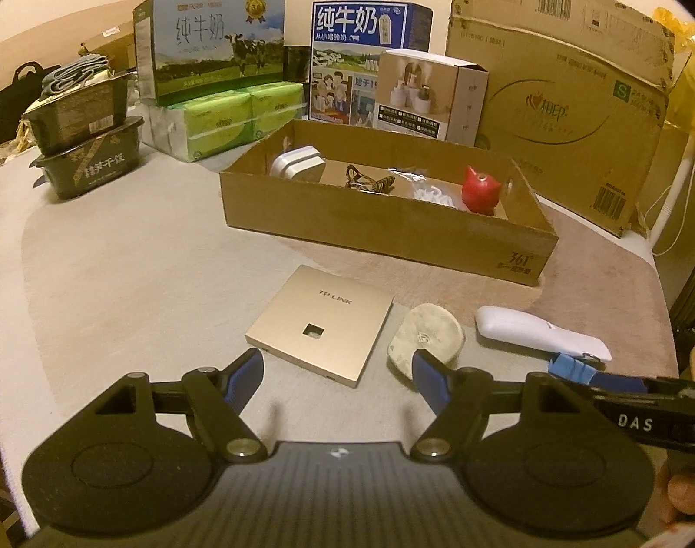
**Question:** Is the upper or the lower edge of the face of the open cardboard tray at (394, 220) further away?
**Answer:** Lower

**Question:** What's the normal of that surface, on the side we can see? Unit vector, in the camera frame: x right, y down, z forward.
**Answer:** [-0.20, 0.66, -0.73]

